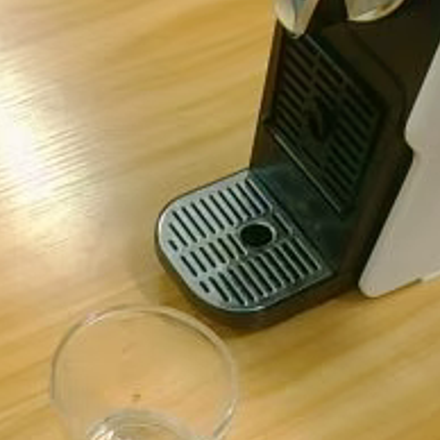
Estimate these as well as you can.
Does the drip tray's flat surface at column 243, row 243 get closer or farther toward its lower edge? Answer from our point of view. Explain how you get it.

Normal (right, down, forward): [0.15, -0.69, -0.71]
Result: Closer

